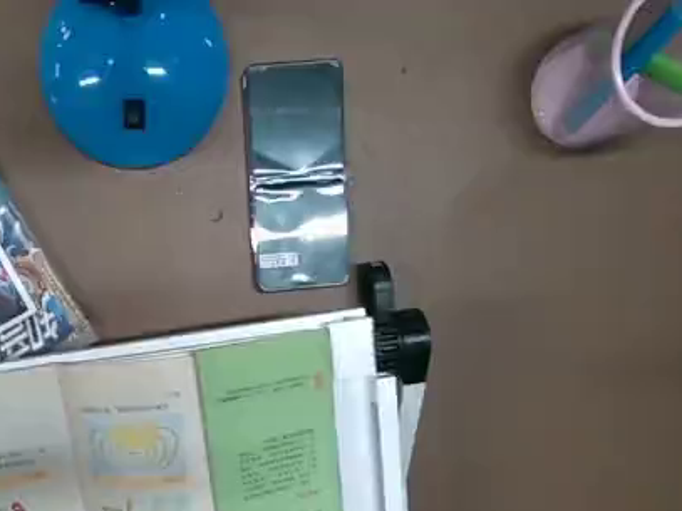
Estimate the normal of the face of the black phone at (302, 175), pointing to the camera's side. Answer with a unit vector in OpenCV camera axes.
x=0.26, y=0.00, z=-0.97
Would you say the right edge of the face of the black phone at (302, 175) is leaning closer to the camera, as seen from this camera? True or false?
False
